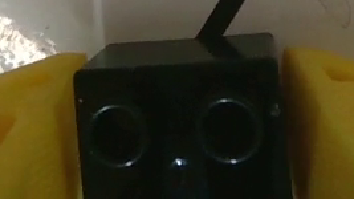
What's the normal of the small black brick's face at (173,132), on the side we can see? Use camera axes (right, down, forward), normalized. [-0.07, 0.23, -0.97]
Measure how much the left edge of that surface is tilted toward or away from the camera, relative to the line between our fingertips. Away from the camera by 4 degrees.
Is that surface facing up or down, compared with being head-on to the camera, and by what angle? Down by 17 degrees.
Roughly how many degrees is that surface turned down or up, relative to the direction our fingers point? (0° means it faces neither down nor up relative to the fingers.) Up by 35 degrees.
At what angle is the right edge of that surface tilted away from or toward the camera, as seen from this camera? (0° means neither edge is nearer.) Toward the camera by 5 degrees.
